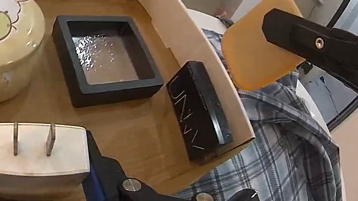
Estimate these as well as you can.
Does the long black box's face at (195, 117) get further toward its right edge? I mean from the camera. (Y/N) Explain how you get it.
Normal (right, down, forward): (-0.71, 0.04, -0.70)
Result: N
